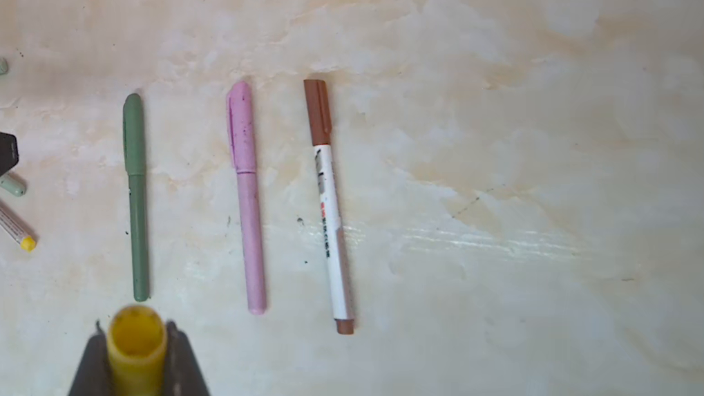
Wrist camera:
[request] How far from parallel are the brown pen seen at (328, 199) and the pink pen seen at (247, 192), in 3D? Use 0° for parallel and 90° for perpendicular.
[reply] 1 degree.
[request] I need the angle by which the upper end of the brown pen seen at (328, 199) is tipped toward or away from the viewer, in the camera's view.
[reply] 4 degrees away.
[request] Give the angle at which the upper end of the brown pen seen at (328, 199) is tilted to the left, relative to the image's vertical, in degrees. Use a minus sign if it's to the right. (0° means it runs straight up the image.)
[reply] 7
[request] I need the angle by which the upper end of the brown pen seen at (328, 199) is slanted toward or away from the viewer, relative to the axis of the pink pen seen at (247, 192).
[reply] 1 degree away.
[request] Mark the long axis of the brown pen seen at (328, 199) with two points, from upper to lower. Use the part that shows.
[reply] (314, 78) and (345, 334)
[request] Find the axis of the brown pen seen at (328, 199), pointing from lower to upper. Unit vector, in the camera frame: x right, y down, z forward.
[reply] (-0.09, -0.99, 0.06)
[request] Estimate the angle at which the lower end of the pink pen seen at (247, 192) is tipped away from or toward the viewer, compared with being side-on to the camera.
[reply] 3 degrees toward.
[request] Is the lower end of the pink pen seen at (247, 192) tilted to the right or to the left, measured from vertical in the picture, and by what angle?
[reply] 5 degrees right.
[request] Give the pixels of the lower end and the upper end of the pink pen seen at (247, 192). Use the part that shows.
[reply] (258, 314) and (238, 82)
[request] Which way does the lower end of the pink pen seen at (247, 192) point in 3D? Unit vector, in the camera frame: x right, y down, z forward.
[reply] (0.10, 0.99, -0.04)
